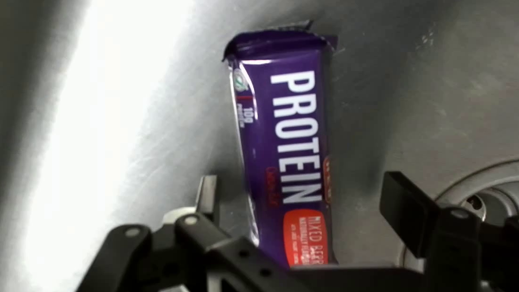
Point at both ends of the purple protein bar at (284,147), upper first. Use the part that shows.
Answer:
(277,28) and (290,265)
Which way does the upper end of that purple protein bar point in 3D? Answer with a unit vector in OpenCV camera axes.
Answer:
x=-0.07, y=-0.95, z=-0.29
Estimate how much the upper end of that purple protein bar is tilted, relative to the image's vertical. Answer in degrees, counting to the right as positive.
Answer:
-3
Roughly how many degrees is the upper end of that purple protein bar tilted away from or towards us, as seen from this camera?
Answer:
19 deg towards
